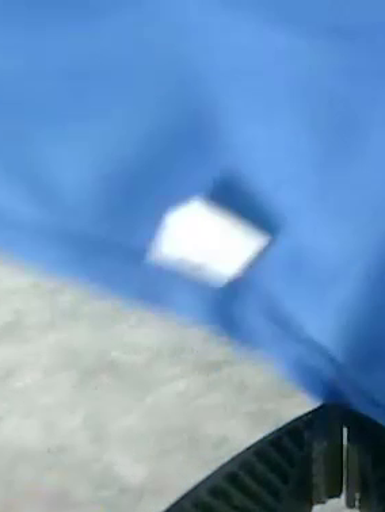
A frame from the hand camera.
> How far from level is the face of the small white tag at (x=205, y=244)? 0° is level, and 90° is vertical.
1 degree.
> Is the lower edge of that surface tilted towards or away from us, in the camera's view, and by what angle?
30 degrees away.
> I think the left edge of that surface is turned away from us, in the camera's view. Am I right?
Yes.
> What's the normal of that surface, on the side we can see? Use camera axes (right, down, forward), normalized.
x=-0.39, y=0.48, z=-0.79
